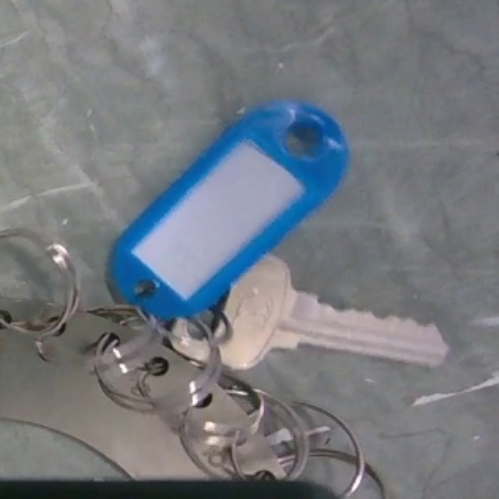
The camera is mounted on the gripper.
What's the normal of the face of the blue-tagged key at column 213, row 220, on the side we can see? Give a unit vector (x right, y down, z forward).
(0.35, 0.09, -0.93)
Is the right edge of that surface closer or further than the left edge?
further
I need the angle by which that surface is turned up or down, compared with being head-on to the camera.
down by 3°
